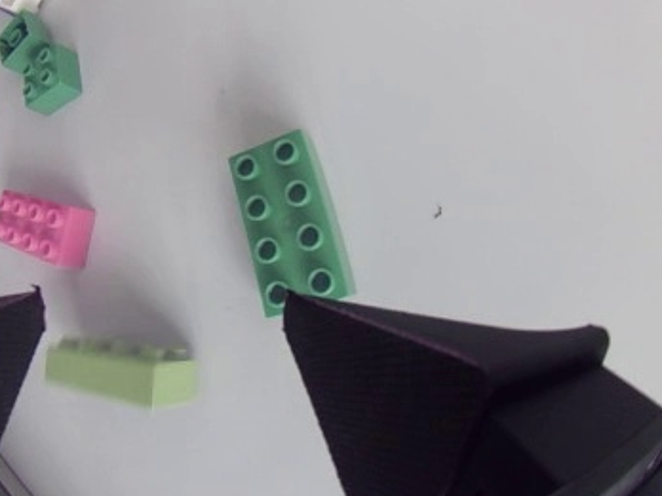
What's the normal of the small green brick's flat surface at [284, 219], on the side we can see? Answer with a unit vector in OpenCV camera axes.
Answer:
x=-0.21, y=-0.06, z=-0.98
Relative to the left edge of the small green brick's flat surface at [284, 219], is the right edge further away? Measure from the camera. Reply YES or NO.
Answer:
NO
